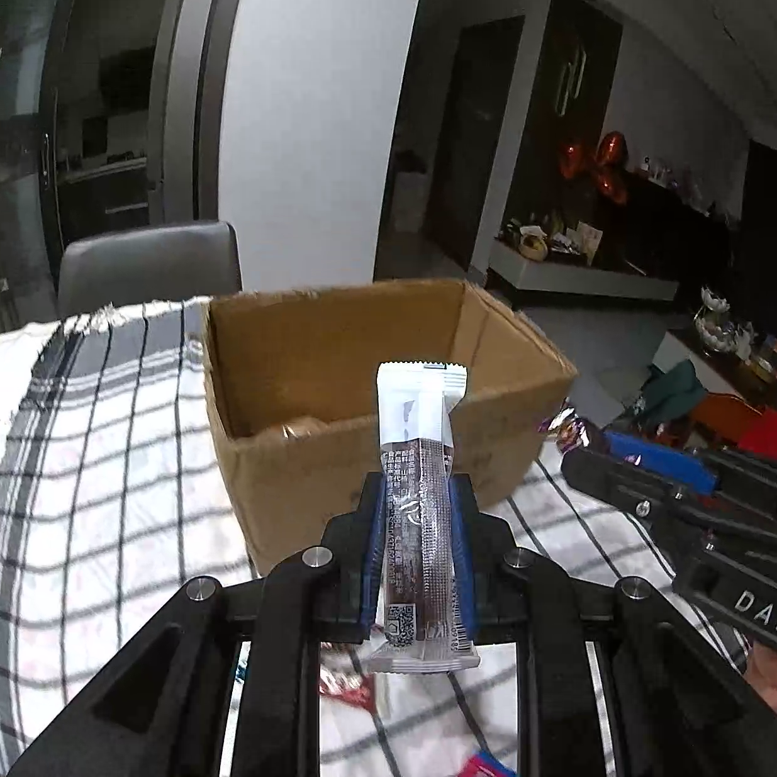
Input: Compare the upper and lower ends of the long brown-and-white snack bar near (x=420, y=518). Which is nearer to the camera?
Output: the lower end
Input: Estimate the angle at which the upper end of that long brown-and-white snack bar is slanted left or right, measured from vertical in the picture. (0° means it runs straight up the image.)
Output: left by 2 degrees
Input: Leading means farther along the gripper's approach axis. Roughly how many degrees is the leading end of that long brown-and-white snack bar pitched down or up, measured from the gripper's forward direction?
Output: up by 42 degrees
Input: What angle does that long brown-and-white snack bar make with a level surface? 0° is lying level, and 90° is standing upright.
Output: 18 degrees
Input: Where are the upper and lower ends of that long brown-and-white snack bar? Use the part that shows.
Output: (x=414, y=361) and (x=425, y=674)
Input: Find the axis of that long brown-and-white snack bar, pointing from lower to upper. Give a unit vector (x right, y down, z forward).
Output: x=0.01, y=-0.84, z=0.54
